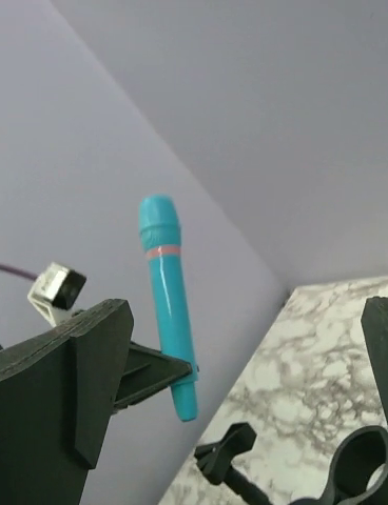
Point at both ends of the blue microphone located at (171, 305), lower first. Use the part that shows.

(190, 420) and (154, 195)

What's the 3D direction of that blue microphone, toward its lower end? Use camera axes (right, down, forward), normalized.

x=0.16, y=0.95, z=-0.27

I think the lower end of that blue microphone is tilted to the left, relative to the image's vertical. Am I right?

no

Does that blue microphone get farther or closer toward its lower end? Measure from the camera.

closer

